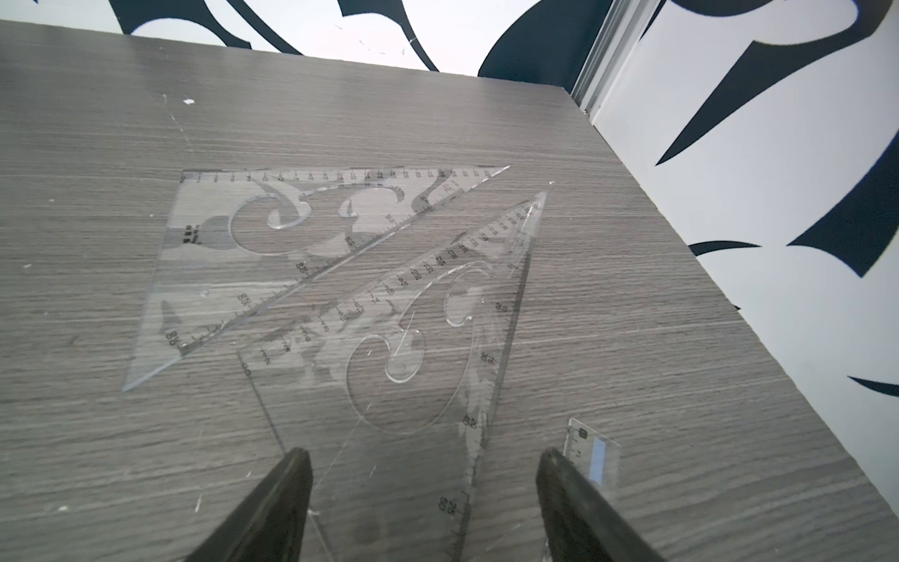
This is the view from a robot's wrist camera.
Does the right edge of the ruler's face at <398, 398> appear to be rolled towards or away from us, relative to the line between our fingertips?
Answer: away from us
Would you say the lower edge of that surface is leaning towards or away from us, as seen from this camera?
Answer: towards us
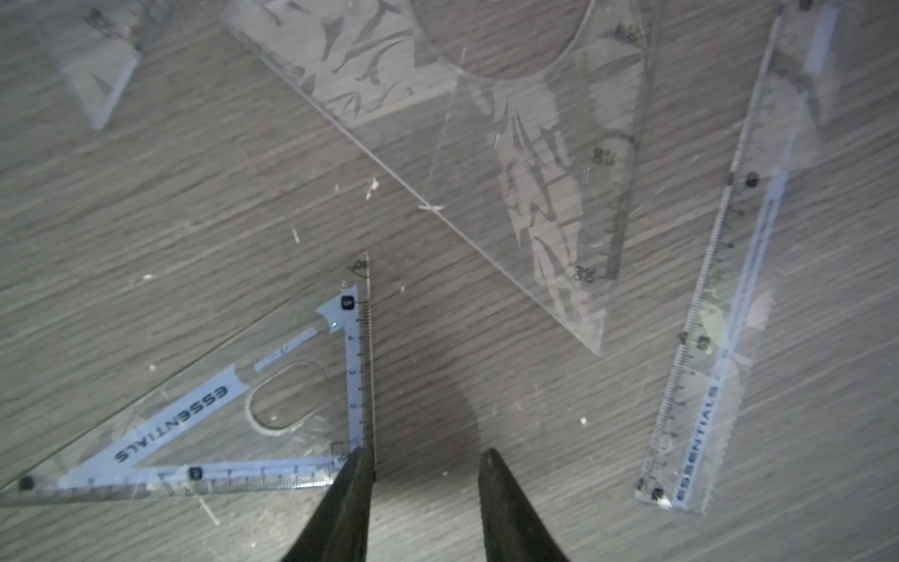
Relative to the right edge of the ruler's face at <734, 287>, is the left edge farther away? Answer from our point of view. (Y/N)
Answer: N
